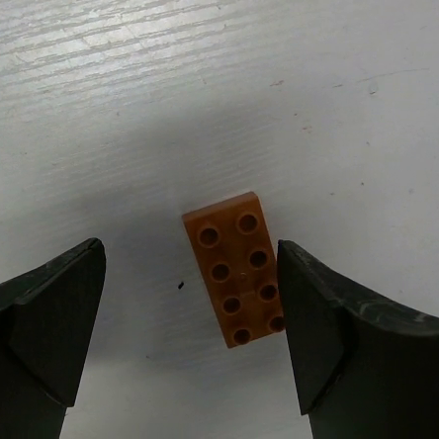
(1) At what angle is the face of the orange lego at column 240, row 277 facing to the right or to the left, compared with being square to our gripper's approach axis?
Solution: Right by 7°
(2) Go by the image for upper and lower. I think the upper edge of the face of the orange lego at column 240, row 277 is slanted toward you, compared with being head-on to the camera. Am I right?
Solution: Yes
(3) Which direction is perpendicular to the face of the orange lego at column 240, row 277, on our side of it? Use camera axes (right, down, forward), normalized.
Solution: [0.13, 0.33, -0.93]
